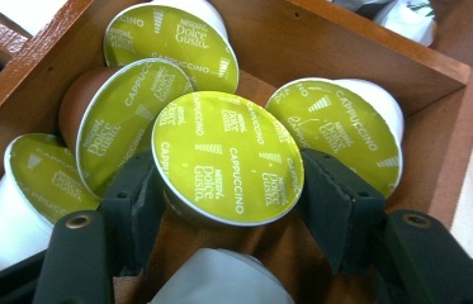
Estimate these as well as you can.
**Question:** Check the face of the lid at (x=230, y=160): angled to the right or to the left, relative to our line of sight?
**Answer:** Right

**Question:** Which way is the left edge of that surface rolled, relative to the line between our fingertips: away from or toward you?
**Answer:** Toward

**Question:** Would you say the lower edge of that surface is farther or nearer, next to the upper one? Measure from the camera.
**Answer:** Nearer

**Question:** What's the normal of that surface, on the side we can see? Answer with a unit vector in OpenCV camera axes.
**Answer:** (0.33, -0.51, -0.80)

